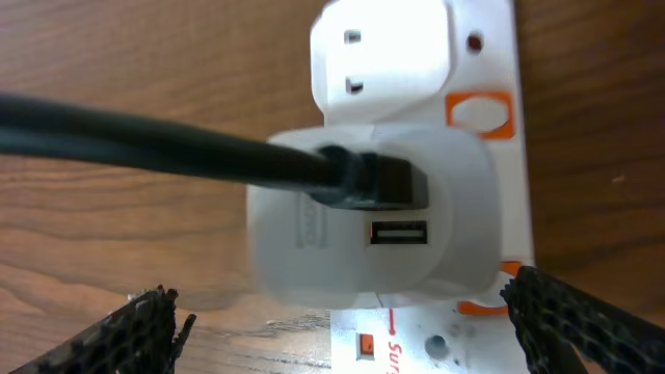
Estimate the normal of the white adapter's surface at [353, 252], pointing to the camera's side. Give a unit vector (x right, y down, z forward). (-0.32, 0.00, -0.95)
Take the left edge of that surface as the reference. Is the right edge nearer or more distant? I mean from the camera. nearer
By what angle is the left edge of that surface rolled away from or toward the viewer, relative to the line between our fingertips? 19 degrees away from the viewer
